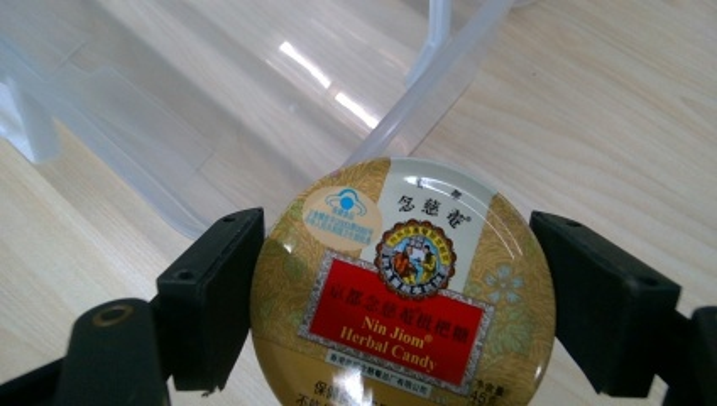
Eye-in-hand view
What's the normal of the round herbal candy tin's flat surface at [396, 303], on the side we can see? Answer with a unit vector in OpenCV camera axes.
(-0.06, -0.08, -0.99)
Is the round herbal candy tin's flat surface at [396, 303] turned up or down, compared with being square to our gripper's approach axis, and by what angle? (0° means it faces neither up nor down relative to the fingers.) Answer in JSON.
{"direction": "up", "degrees": 23}
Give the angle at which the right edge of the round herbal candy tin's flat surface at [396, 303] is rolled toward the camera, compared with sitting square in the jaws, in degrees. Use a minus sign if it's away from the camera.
4
